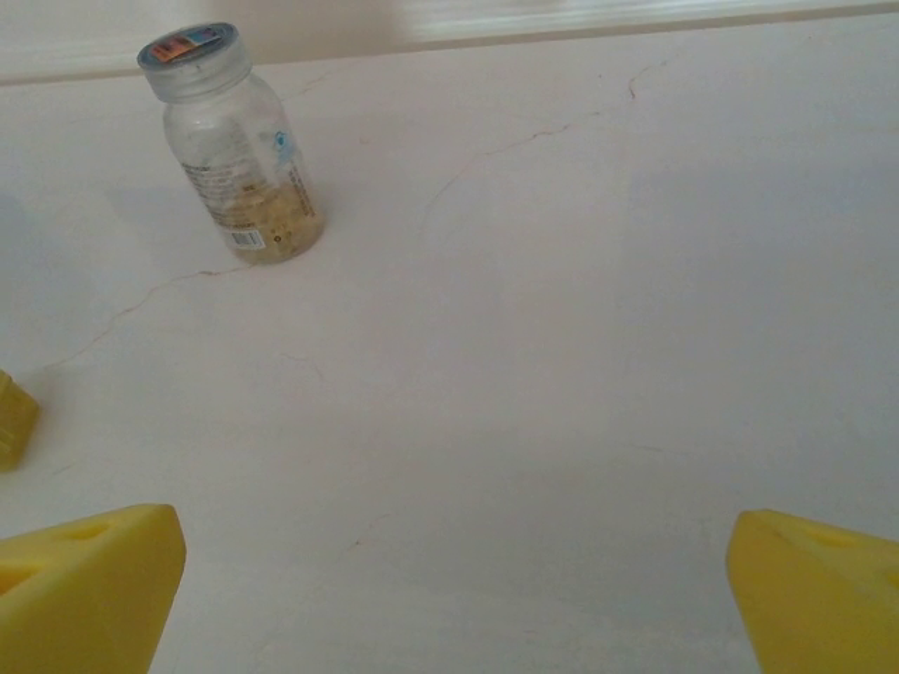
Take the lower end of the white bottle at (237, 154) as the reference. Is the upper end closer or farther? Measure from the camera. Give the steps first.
Ends: upper (179, 29); lower (285, 259)
Axis, lower to upper (right, down, forward): [-0.17, -0.71, -0.69]
Result: Closer.
